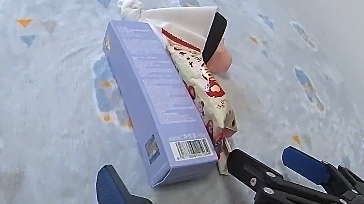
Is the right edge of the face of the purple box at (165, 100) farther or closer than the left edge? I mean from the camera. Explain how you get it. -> Normal (right, down, forward): [0.44, -0.62, -0.65]
Result: farther
